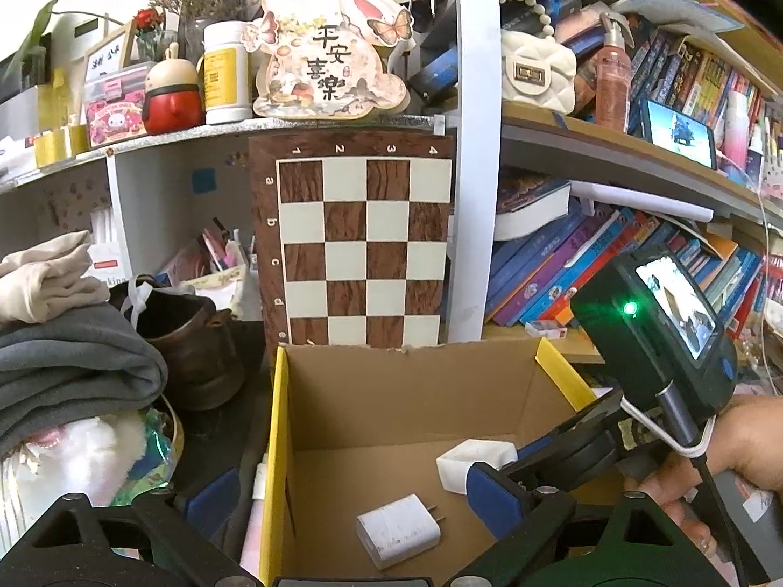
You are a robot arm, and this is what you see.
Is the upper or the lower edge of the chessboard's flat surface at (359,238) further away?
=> Lower.
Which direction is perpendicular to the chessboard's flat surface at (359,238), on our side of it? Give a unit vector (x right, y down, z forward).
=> [0.11, 0.38, -0.92]
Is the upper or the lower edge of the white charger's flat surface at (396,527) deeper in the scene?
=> Upper.
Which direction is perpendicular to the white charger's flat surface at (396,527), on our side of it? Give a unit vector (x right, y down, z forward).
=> [0.05, -0.91, -0.40]
